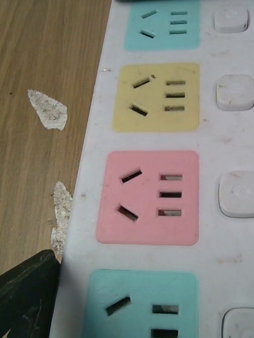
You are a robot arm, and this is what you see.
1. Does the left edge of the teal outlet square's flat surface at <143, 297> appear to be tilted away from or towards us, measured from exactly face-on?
away
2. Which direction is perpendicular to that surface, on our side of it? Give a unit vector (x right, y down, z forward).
[-0.25, -0.40, -0.88]
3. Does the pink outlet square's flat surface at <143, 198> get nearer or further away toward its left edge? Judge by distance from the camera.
further away
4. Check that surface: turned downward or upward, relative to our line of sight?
up
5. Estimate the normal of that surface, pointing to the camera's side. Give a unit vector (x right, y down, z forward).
[-0.25, -0.40, -0.88]
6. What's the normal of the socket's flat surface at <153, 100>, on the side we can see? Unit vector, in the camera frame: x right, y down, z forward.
[-0.25, -0.40, -0.88]
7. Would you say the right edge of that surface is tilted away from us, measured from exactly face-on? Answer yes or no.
no
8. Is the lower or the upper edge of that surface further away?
upper
